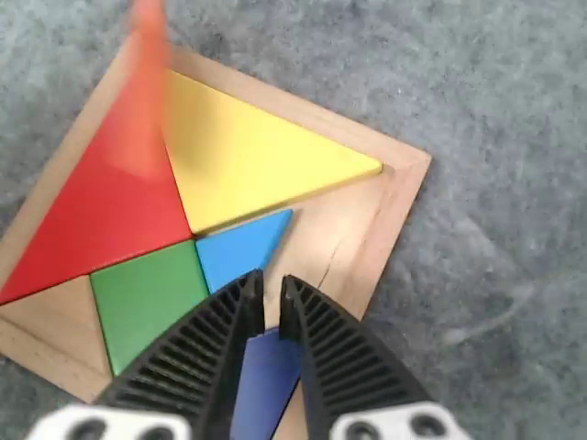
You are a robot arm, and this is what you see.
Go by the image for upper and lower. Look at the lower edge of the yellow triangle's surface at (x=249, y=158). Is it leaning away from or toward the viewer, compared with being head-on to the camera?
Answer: Toward the viewer
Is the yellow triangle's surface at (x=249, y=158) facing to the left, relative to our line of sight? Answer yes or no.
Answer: Yes
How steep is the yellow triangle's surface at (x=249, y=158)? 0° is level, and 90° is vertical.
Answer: 1 degree
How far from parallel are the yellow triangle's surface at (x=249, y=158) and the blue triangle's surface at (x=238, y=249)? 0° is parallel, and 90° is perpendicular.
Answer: 2 degrees
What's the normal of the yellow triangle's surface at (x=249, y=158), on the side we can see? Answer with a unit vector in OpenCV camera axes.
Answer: (-0.08, -0.22, -0.97)
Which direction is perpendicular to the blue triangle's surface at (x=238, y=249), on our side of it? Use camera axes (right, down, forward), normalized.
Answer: (-0.08, -0.25, -0.97)
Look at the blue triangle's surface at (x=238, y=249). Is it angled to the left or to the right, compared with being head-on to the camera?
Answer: To the left
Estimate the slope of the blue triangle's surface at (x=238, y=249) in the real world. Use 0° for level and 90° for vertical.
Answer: 3 degrees
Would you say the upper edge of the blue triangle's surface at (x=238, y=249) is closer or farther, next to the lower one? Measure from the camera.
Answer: Farther
